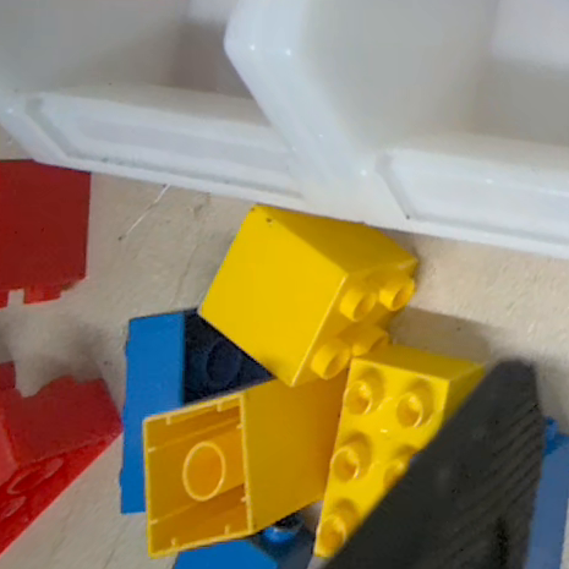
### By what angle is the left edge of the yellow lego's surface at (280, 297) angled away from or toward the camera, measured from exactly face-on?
Away by 42 degrees.

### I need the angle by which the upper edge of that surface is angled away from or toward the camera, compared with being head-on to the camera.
Toward by 8 degrees.

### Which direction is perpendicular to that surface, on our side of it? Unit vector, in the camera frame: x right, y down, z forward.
[-0.67, 0.09, -0.74]

